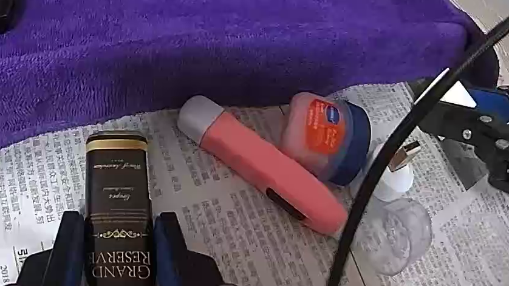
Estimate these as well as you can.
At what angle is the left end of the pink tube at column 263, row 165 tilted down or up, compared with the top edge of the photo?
up by 38 deg
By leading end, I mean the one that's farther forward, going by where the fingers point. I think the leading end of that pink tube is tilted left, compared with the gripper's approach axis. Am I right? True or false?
true
